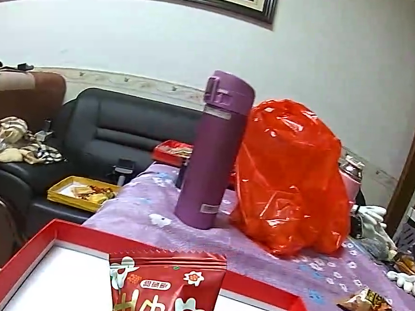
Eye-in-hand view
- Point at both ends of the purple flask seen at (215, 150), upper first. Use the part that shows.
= (233, 74) and (193, 227)
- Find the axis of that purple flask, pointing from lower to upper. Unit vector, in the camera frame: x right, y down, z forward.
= [0.26, -0.95, -0.17]
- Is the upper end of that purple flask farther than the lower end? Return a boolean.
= False
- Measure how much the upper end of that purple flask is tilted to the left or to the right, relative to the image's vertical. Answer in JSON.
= {"direction": "right", "degrees": 15}
